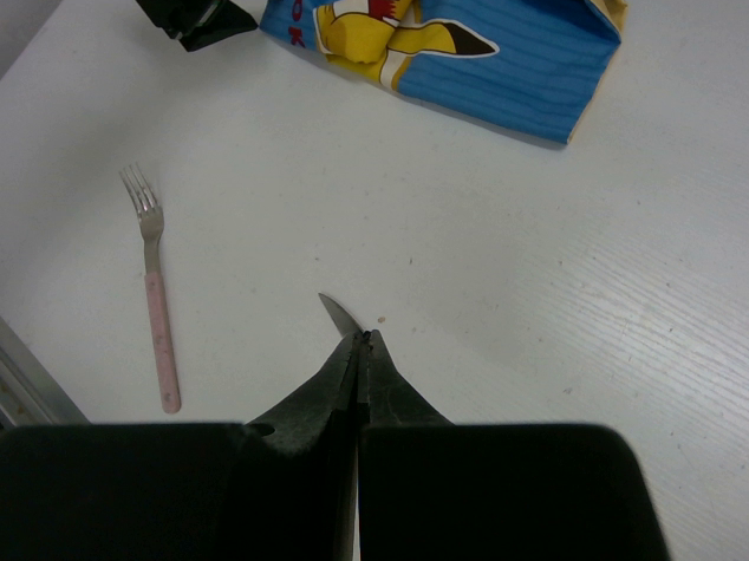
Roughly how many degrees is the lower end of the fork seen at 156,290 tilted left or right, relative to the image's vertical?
Right by 6 degrees.
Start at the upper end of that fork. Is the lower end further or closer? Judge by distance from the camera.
Closer.
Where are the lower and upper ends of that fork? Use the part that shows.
170,414 and 143,164
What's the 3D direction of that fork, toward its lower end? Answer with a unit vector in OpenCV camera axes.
[0.25, 0.91, -0.33]
